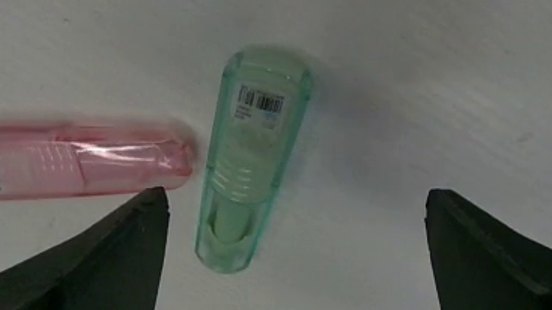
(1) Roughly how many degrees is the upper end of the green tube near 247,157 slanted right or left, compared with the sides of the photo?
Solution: 13° right.
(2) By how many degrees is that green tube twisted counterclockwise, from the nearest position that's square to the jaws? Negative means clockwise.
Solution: -15
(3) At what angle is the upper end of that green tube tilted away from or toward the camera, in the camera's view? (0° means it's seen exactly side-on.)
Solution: 34° toward.
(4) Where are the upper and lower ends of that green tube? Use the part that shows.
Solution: 273,45 and 220,273
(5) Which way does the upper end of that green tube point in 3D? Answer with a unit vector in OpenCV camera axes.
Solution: x=0.21, y=-0.82, z=-0.53
